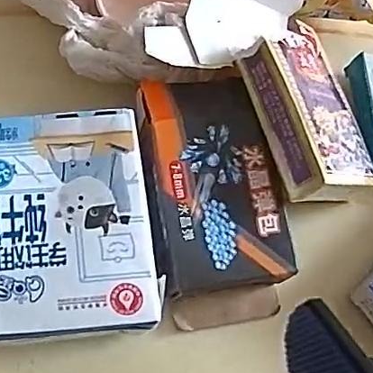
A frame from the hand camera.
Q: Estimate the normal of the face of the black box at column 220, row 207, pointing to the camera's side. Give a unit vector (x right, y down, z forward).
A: (0.23, -0.31, -0.92)
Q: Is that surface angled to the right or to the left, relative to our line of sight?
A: Right.
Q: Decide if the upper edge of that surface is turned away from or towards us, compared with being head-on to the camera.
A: Away.
